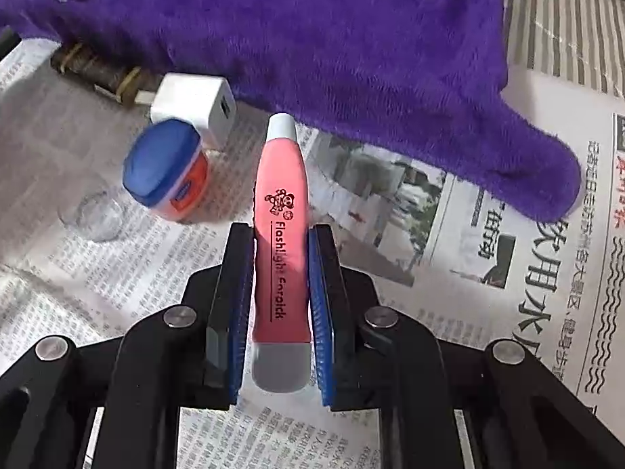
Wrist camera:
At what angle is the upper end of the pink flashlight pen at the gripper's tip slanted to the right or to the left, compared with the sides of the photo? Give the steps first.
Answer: Ends: upper column 281, row 114; lower column 281, row 392
Result: 0 deg
